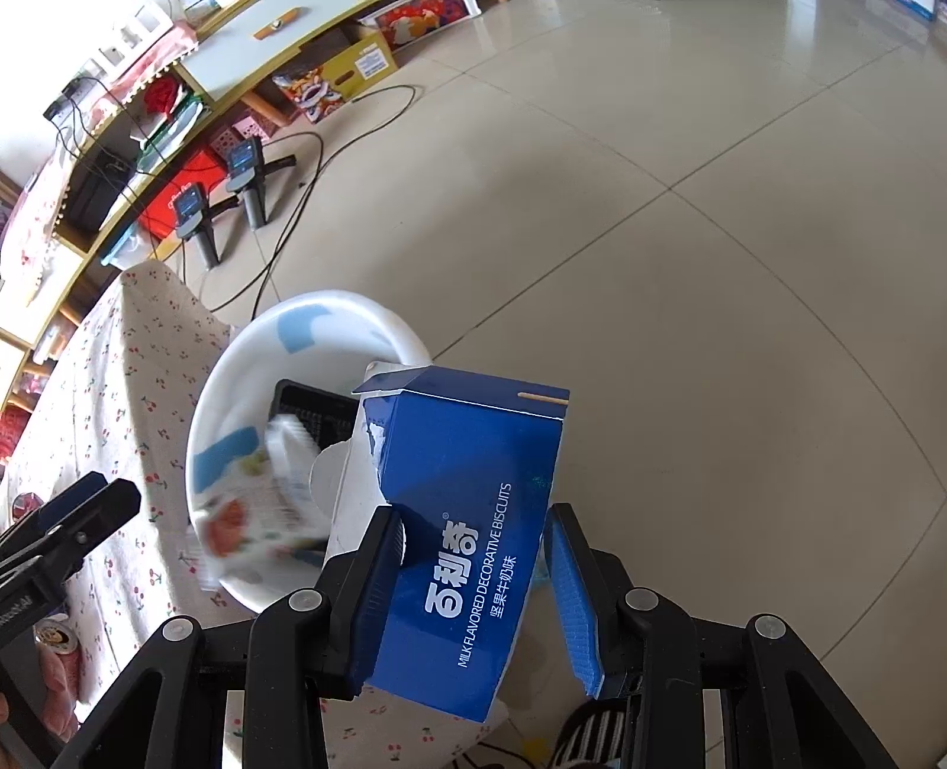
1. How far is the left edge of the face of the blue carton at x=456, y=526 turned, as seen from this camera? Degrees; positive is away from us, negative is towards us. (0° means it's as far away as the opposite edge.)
12
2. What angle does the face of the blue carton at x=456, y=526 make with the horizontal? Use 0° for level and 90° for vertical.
14°.
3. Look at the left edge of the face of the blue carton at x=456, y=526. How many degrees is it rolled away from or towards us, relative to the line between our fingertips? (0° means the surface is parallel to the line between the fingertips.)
10° away from us.
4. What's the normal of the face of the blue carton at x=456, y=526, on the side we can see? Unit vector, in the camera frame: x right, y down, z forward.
[-0.17, -0.14, -0.98]
